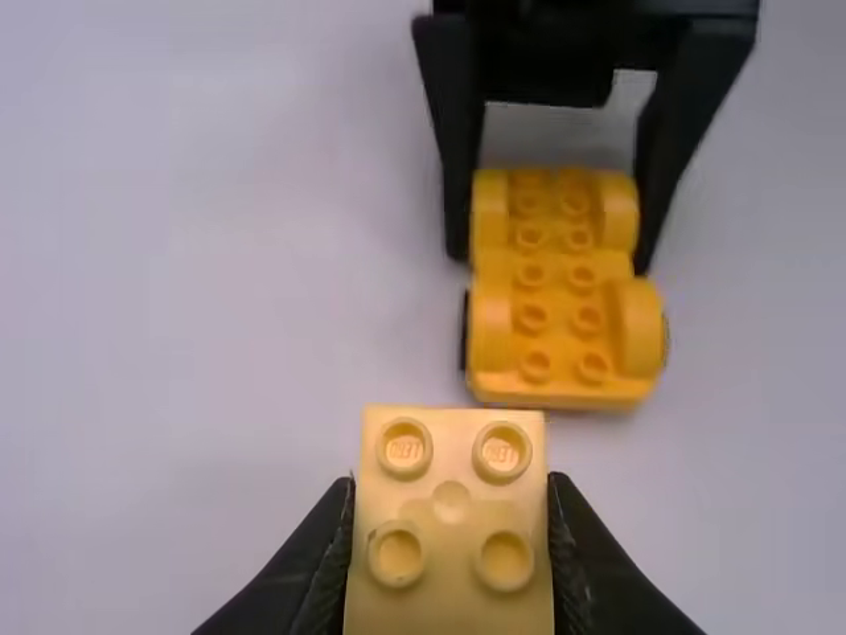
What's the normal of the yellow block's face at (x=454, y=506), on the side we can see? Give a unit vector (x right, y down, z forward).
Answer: x=-0.02, y=-0.40, z=-0.92
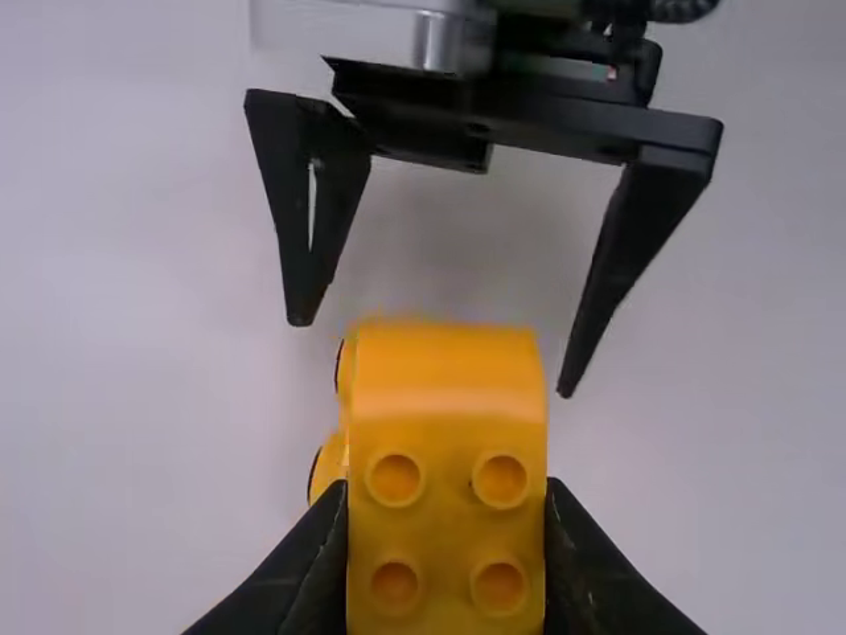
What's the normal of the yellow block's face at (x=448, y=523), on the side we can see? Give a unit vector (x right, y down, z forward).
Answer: x=-0.02, y=-0.12, z=-0.99
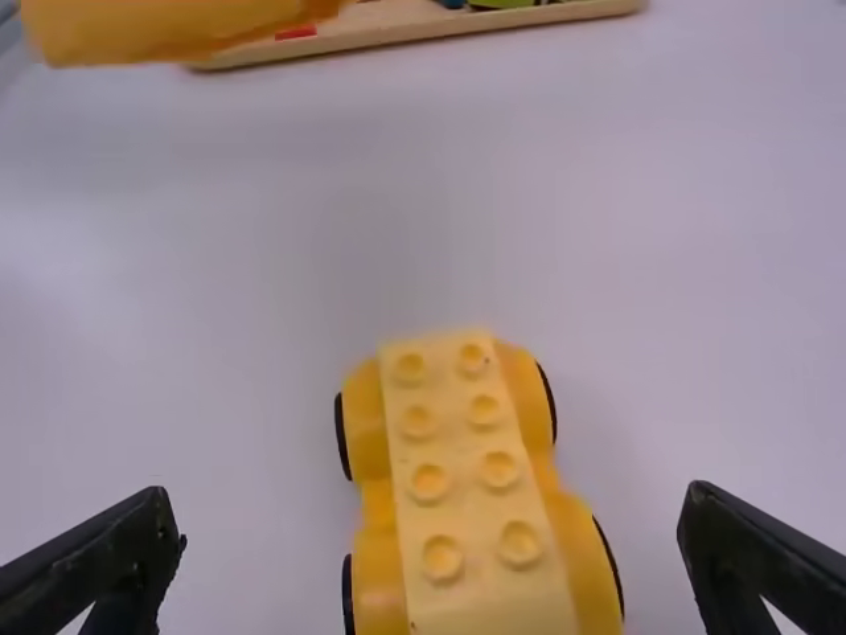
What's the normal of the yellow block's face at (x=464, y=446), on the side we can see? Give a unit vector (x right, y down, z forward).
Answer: x=-0.03, y=-0.69, z=-0.72
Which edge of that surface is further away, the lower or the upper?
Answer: the upper edge
